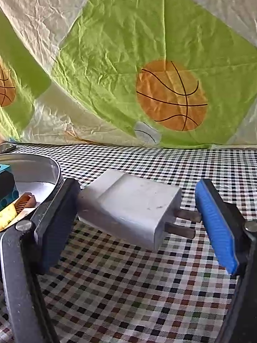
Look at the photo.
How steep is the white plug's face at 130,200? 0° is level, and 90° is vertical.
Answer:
16 degrees
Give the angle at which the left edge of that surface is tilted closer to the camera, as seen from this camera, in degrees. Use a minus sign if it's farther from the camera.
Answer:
-7
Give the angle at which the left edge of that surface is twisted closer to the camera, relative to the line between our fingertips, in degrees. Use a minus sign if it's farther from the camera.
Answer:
-4
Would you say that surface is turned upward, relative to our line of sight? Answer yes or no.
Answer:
Yes
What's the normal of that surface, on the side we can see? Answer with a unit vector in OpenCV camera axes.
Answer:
x=-0.09, y=-0.73, z=-0.68
